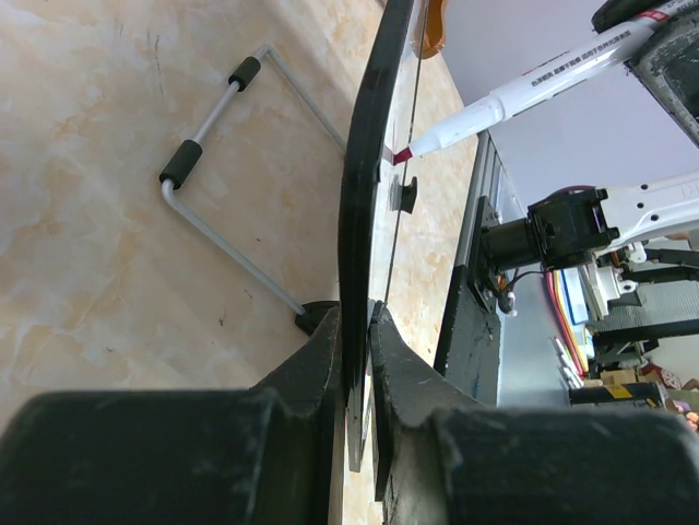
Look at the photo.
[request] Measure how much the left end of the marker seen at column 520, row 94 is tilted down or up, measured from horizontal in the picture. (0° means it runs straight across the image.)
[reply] 28° down
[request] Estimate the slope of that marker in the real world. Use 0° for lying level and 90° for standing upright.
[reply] 70°
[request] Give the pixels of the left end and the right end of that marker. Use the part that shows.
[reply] column 392, row 161 and column 698, row 0
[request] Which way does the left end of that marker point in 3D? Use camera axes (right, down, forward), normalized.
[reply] x=-0.87, y=0.42, z=0.25
